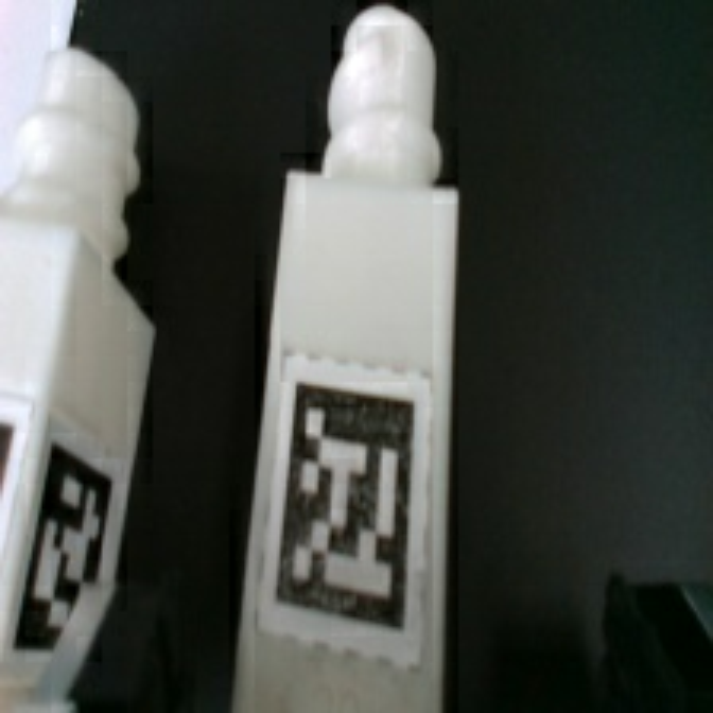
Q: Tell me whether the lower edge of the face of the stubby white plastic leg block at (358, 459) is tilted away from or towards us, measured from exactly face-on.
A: towards us
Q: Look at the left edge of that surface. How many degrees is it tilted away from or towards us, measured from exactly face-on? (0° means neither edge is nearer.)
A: 7 degrees away from us
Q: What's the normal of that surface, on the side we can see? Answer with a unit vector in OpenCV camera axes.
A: x=-0.12, y=-0.33, z=-0.94
